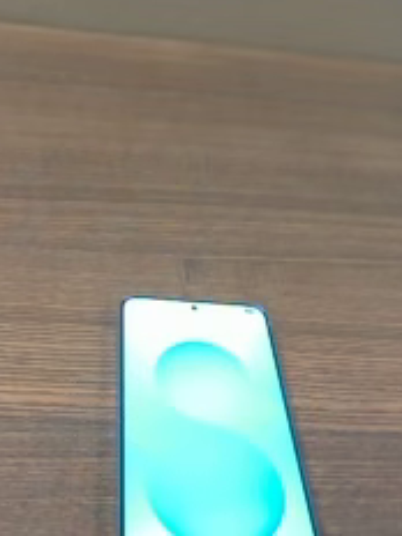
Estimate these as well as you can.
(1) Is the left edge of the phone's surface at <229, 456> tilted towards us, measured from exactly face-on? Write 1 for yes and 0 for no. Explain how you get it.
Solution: Normal (right, down, forward): [0.19, -0.75, -0.63]
Result: 1
